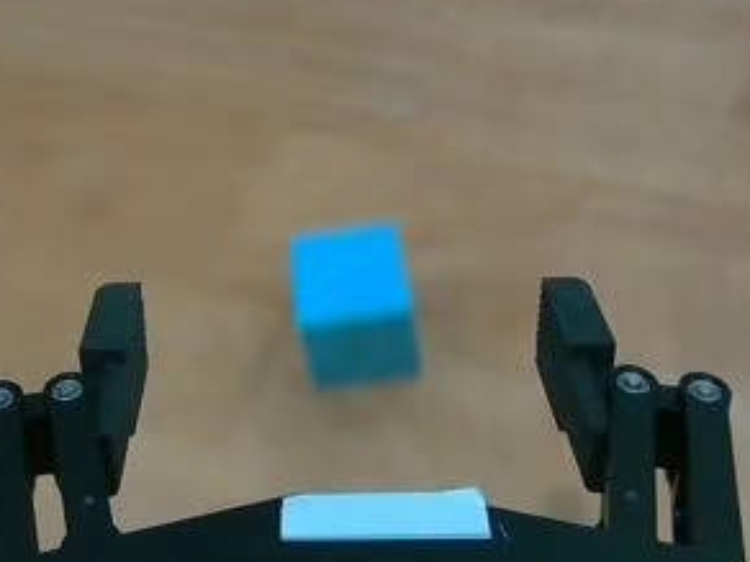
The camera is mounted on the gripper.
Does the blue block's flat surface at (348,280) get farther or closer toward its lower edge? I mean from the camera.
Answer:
closer
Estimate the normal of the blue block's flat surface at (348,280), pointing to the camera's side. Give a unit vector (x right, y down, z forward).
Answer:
x=-0.11, y=-0.61, z=-0.78
